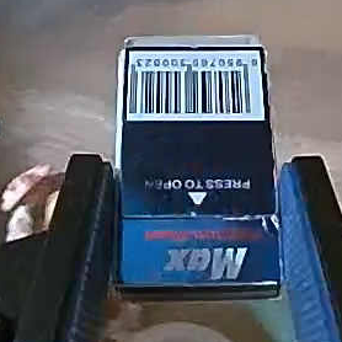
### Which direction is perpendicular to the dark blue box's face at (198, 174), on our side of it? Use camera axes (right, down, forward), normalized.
[0.04, -0.43, -0.90]

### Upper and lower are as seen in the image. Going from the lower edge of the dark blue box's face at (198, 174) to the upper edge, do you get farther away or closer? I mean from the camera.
Farther away.

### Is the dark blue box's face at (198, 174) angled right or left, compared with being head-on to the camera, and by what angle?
4 degrees right.

